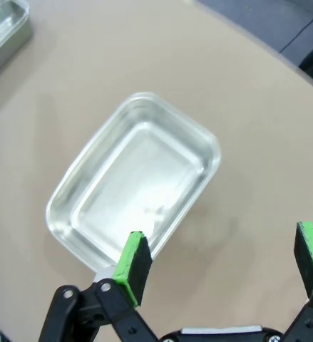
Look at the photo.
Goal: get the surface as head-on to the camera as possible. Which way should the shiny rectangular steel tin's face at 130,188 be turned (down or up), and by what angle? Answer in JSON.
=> {"turn": "down", "degrees": 7}
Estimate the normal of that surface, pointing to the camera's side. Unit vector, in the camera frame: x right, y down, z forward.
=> x=-0.03, y=-0.19, z=-0.98
